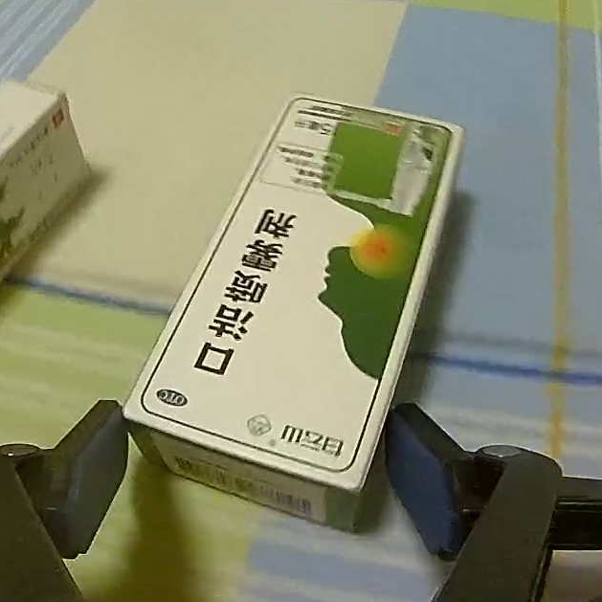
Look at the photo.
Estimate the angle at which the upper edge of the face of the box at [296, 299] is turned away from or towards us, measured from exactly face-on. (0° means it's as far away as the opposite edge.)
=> 33 degrees away
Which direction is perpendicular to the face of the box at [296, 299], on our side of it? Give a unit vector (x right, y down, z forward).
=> (-0.01, -0.54, -0.84)
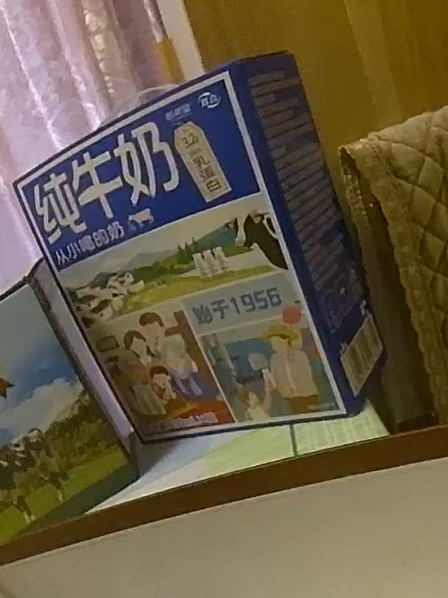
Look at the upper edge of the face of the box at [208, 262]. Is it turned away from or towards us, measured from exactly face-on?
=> towards
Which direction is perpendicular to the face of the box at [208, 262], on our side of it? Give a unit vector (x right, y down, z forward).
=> (-0.44, 0.42, -0.79)
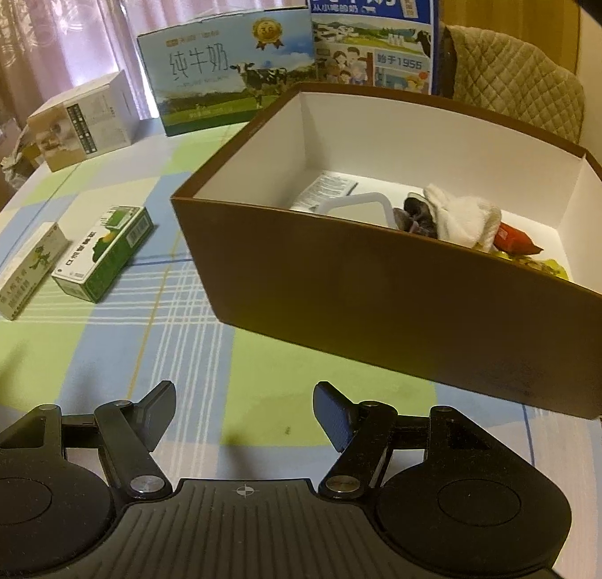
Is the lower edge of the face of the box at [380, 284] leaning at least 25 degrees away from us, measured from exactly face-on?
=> yes
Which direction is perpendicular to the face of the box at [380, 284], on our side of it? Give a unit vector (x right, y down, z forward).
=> (-0.32, 0.73, -0.60)
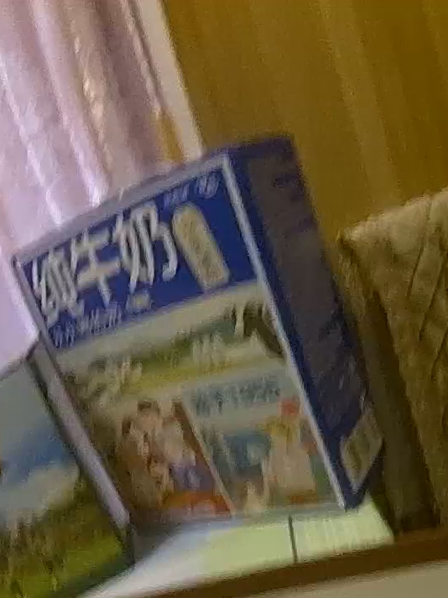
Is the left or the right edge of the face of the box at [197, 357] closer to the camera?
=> right
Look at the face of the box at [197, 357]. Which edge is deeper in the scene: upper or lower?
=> lower
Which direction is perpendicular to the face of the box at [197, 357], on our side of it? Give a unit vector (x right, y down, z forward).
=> (-0.46, 0.30, -0.84)
